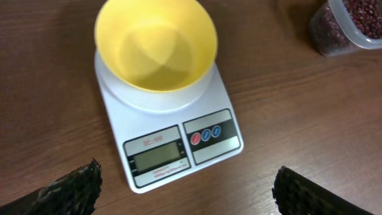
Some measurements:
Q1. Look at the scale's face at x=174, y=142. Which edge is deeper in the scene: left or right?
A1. the right edge

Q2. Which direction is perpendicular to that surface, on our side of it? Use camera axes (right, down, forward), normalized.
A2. (0.27, -0.13, -0.96)

